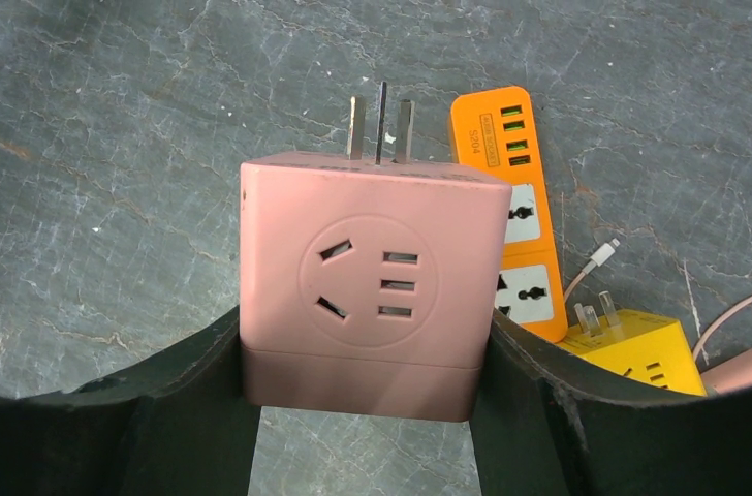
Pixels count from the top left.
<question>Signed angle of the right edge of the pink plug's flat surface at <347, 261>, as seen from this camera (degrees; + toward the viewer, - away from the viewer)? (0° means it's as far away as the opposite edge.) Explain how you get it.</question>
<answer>Normal (right, down, forward): x=-0.01, y=0.29, z=-0.96
Result: 4</answer>
